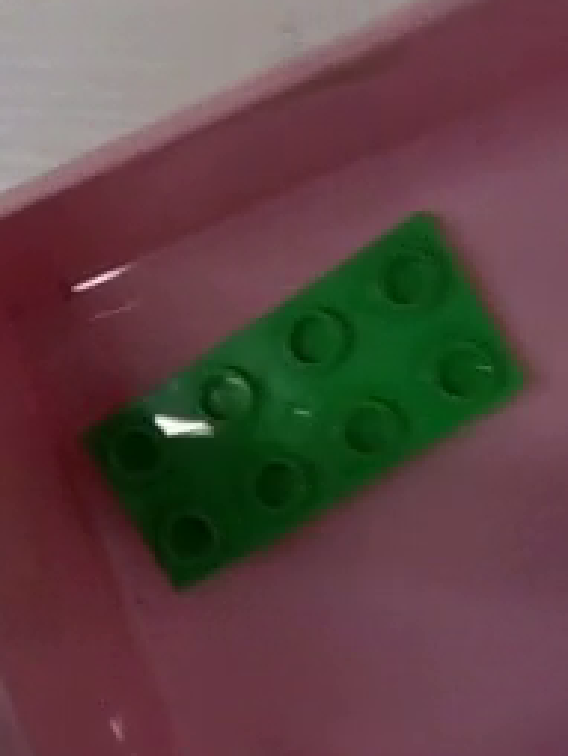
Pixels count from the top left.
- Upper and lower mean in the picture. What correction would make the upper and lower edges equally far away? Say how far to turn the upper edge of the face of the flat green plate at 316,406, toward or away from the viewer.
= turn it 3 degrees away from the viewer
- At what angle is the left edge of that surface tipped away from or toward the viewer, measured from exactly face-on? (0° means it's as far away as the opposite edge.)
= 3 degrees toward the viewer
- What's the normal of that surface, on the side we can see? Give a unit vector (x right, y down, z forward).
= x=0.03, y=0.03, z=-1.00
